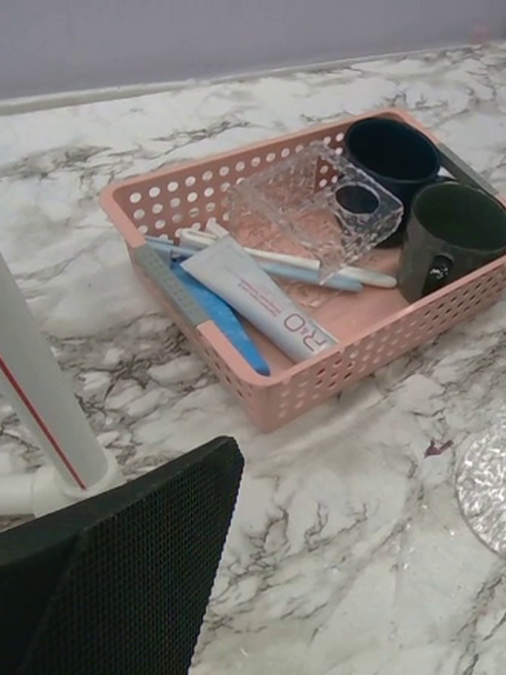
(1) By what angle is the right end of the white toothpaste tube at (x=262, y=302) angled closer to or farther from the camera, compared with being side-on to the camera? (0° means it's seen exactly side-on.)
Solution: 29° closer
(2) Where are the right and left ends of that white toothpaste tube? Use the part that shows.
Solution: (x=322, y=357) and (x=198, y=244)
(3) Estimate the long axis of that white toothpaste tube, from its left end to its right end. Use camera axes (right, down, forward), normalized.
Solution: [0.64, 0.62, -0.46]
